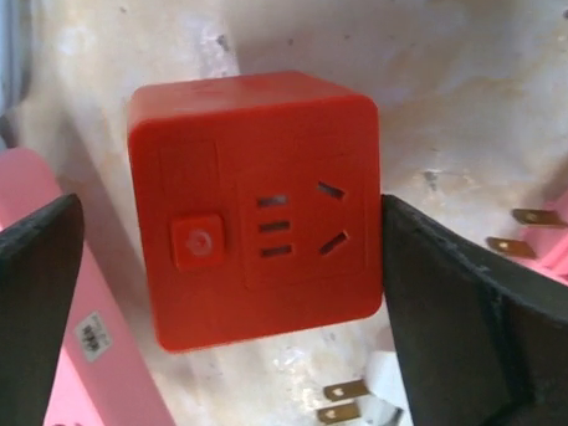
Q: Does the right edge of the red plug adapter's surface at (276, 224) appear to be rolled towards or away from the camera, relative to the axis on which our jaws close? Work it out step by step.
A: Normal (right, down, forward): [0.26, 0.34, -0.90]
Line between the fingertips: [1.00, 0.00, 0.08]
Result: Away
